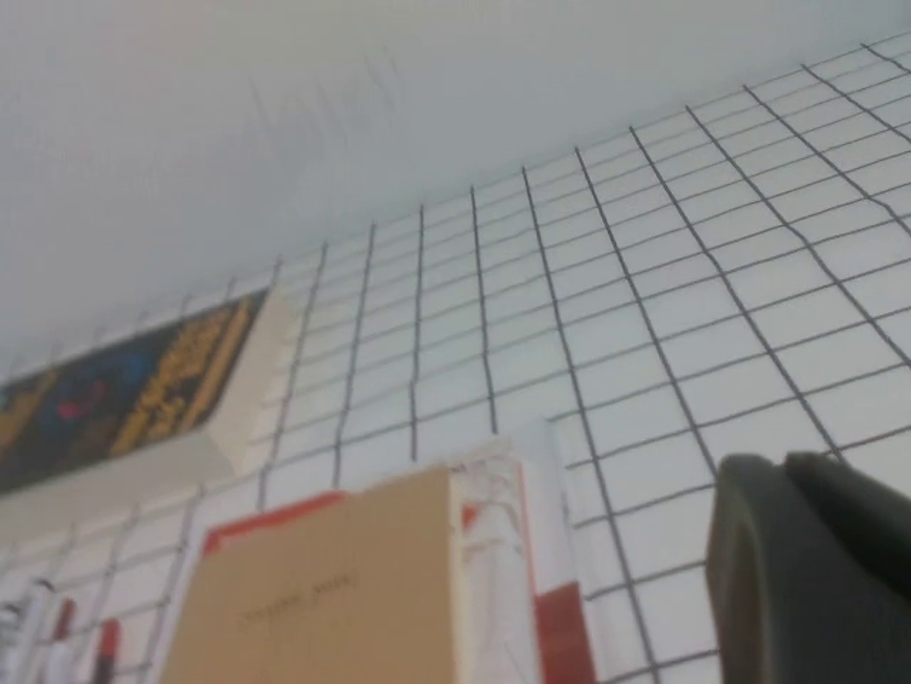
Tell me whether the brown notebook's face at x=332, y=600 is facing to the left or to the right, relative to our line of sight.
left
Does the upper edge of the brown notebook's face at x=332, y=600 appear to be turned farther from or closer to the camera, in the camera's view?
farther
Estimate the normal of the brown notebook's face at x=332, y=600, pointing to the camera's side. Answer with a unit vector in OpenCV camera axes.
[-0.39, -0.77, -0.50]
